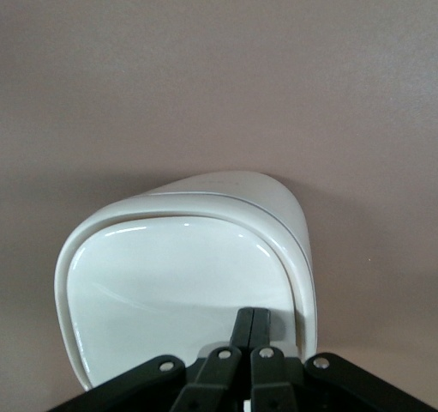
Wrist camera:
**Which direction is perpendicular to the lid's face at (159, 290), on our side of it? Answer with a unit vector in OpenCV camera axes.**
(-0.28, 0.31, -0.91)

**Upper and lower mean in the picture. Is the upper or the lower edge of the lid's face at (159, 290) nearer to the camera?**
upper

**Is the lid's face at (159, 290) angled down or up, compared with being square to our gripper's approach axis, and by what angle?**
down by 11 degrees

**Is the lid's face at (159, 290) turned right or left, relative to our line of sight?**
left

